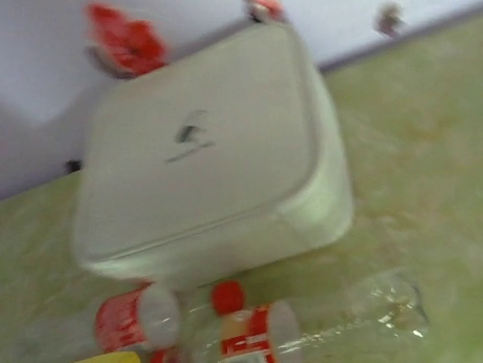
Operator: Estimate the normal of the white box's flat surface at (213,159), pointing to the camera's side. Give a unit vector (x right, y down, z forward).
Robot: (-0.49, -0.47, -0.73)
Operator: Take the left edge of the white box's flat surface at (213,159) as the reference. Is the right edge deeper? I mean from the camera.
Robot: no
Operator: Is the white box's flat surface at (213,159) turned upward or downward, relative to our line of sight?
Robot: upward
